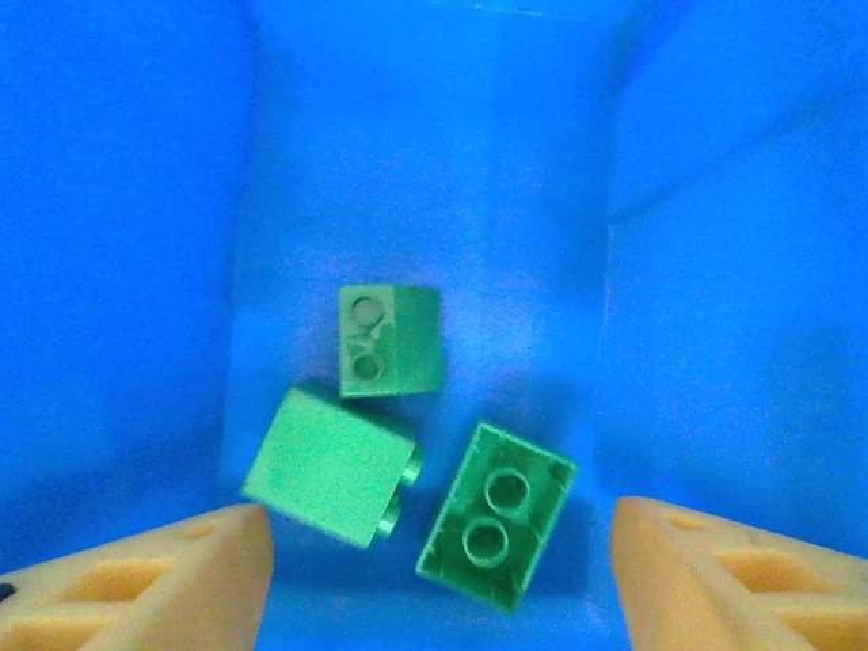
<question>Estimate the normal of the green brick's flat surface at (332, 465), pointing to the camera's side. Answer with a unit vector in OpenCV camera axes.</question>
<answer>x=0.08, y=-0.02, z=-1.00</answer>
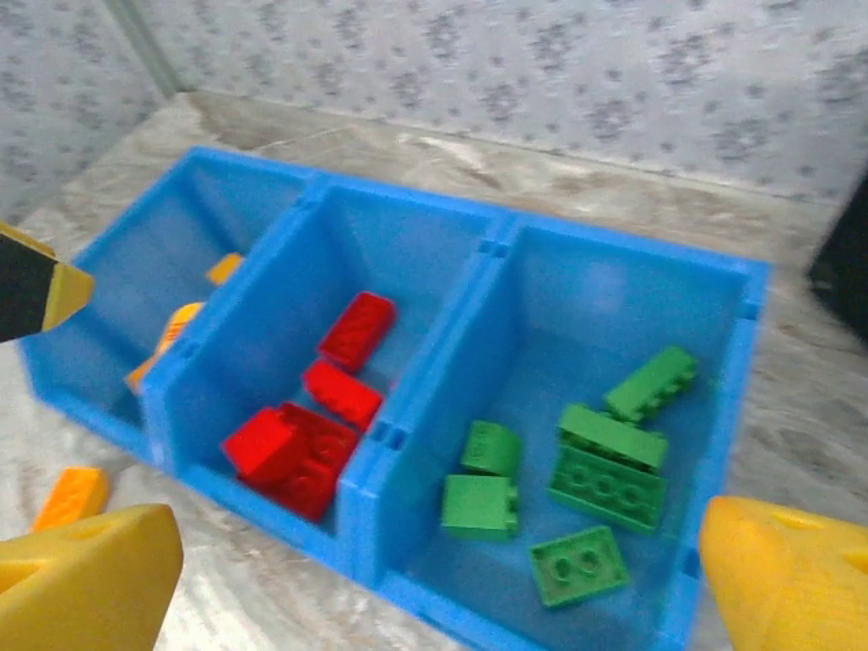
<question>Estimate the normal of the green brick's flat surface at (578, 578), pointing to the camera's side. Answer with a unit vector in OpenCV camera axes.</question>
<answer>x=-0.22, y=-0.59, z=-0.78</answer>
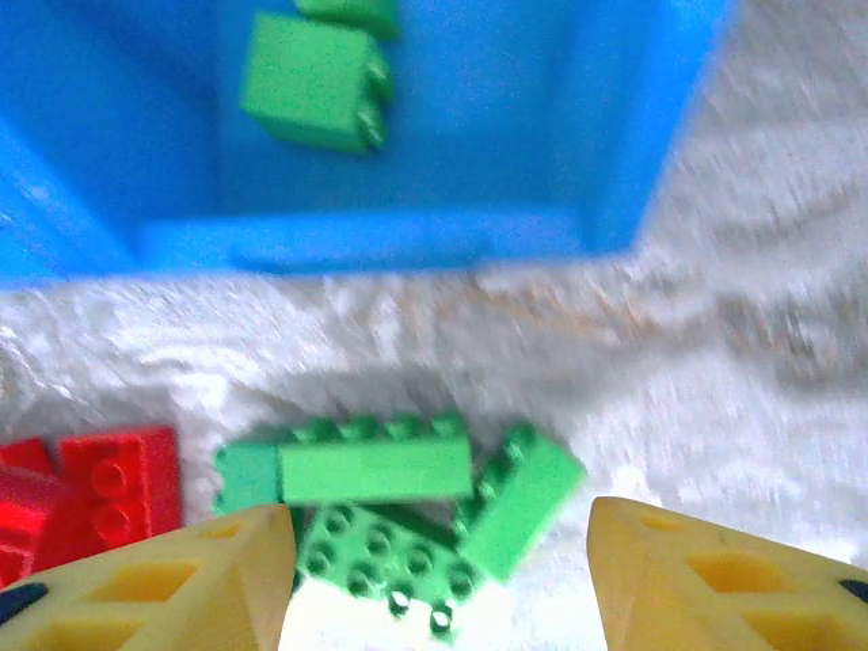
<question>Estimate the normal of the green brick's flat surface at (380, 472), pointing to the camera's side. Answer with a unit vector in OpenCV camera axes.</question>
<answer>x=-0.05, y=0.00, z=-1.00</answer>
